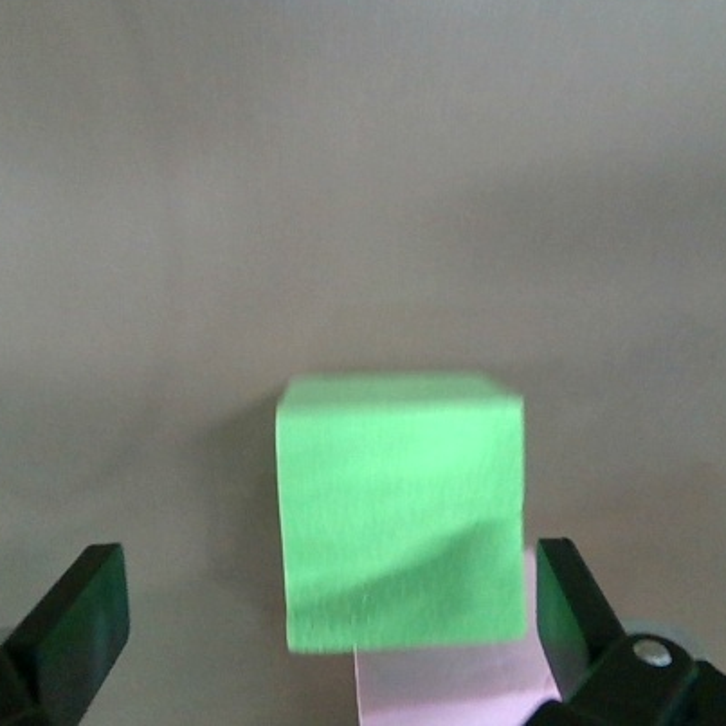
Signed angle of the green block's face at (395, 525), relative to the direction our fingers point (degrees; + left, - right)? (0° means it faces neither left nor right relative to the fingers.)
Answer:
-3
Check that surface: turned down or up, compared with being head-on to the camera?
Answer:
down
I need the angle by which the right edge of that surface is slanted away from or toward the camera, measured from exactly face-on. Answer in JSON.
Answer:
{"direction": "away", "degrees": 5}
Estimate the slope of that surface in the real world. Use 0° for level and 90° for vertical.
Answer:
6 degrees
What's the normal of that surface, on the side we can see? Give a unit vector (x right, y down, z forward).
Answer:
[0.03, 0.20, -0.98]
